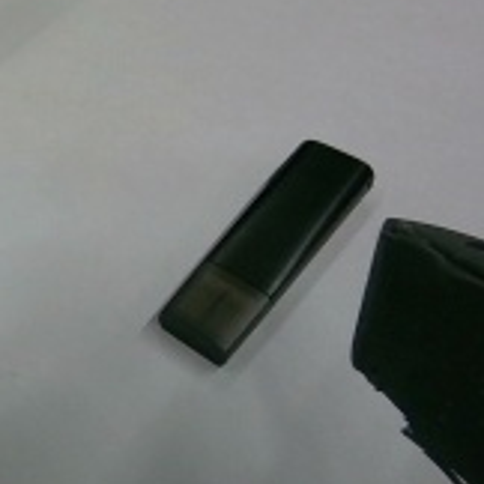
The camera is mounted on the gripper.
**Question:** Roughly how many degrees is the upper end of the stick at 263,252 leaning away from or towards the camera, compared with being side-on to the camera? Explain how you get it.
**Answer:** Ends: upper 344,150; lower 187,346
Axis, lower to upper (right, down, forward): [0.49, -0.64, 0.59]
Result: 38° away from the camera

